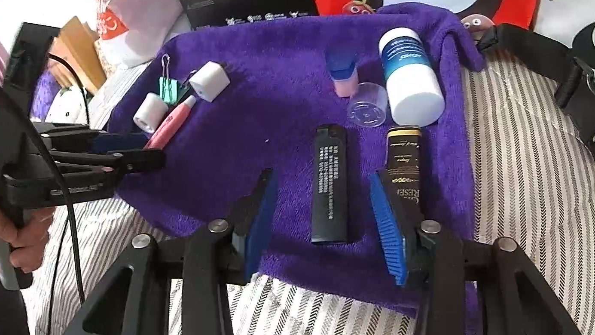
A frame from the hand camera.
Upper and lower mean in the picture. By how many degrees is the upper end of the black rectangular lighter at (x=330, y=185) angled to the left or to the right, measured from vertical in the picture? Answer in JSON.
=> {"direction": "right", "degrees": 2}
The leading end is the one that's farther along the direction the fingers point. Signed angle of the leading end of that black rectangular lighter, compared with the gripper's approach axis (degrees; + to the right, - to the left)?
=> 3
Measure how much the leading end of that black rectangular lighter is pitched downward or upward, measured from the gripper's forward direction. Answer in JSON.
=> {"direction": "up", "degrees": 34}
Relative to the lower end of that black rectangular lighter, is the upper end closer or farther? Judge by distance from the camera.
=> farther
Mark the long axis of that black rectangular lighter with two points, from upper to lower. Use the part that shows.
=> (x=332, y=124) and (x=327, y=245)
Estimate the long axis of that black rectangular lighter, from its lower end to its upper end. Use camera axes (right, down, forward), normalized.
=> x=0.10, y=-0.88, z=0.46
